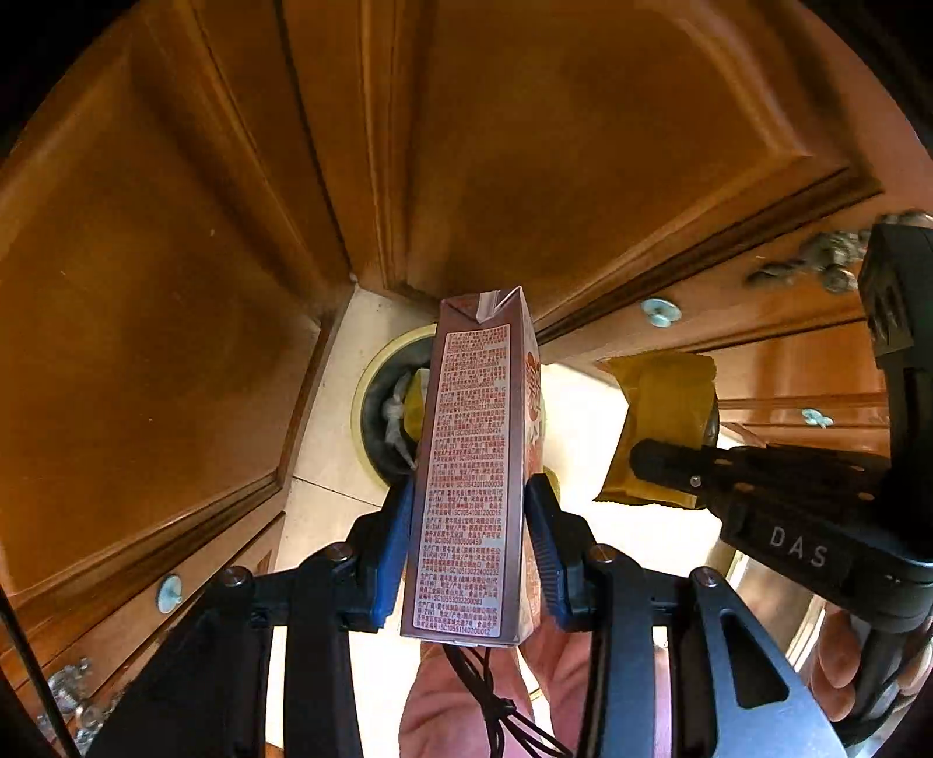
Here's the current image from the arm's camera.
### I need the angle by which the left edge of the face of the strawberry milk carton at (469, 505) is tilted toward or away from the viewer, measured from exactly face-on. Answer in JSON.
{"direction": "away", "degrees": 18}

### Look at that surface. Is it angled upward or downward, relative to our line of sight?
up

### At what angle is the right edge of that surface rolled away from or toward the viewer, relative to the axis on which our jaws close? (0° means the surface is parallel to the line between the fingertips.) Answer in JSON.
{"direction": "toward", "degrees": 19}

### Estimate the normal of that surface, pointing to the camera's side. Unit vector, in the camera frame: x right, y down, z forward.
(-0.31, -0.51, -0.80)

